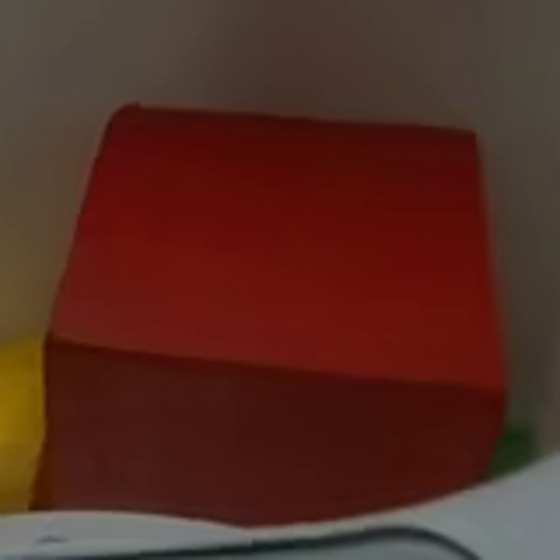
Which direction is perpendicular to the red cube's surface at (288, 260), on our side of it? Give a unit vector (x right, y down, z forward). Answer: (0.11, -0.75, -0.65)
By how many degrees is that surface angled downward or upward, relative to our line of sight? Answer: Upward by 50 deg
